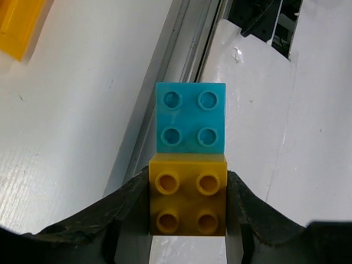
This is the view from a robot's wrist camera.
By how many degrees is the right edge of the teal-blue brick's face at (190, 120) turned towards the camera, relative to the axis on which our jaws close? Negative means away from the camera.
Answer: 0
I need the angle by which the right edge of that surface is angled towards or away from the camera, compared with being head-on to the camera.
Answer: Towards by 3°.
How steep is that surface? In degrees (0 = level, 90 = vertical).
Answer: 27°.
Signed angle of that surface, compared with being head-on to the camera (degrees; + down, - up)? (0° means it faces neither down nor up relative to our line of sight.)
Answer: -4
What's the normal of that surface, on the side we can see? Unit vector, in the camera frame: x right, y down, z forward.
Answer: x=-0.09, y=-0.03, z=-1.00
